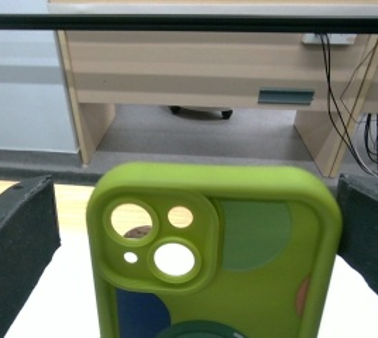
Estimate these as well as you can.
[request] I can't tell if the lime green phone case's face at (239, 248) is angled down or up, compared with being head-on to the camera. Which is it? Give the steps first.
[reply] Normal (right, down, forward): x=-0.01, y=0.34, z=-0.94
Result: down
